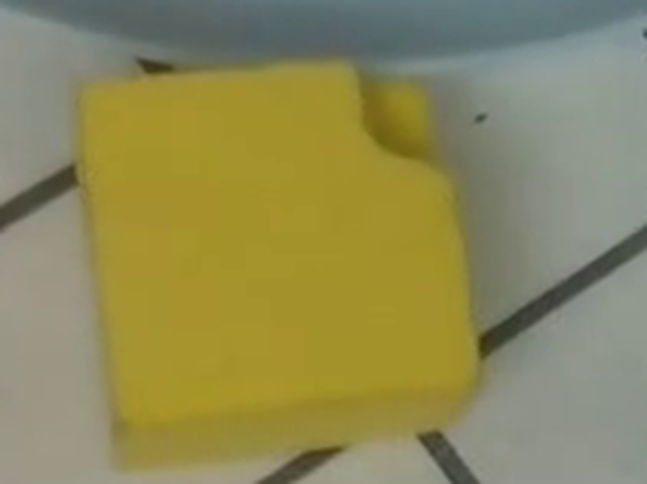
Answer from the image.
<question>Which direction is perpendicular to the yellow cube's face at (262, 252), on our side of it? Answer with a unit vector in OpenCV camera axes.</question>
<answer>[0.07, -0.24, -0.97]</answer>
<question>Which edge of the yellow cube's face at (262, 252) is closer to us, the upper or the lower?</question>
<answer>the lower edge</answer>
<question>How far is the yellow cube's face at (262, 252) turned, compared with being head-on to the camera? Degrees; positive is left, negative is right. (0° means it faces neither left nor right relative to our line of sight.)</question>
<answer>-3</answer>
